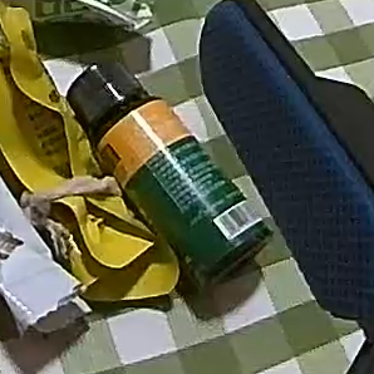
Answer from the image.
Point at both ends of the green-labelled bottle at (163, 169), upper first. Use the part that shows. (83, 71) and (244, 264)
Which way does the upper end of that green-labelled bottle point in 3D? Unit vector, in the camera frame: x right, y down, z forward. (-0.62, -0.74, 0.27)
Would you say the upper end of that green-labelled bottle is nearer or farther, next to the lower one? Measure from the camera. farther
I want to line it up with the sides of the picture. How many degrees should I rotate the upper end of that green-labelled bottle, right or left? turn it 40 degrees right
